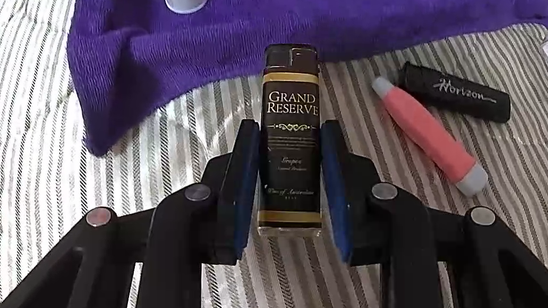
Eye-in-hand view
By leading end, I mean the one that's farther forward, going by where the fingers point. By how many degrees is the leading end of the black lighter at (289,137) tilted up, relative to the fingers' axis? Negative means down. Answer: 44
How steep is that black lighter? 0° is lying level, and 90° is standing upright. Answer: 6°
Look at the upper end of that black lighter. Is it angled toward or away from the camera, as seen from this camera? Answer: away
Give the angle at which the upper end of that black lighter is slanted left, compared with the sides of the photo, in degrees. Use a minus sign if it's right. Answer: -1
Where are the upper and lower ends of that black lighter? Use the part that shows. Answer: (290,43) and (287,231)
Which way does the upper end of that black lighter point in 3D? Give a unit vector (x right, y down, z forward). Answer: [0.03, -0.98, 0.21]
